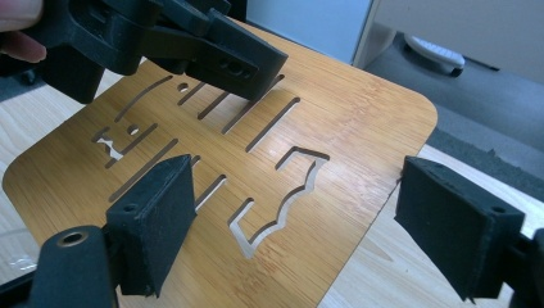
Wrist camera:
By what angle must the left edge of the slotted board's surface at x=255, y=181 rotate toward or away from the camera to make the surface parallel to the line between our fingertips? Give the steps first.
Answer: Normal (right, down, forward): x=-0.13, y=-0.48, z=-0.87
Line between the fingertips: x=1.00, y=0.01, z=0.01
Result: turn it toward the camera by 8°
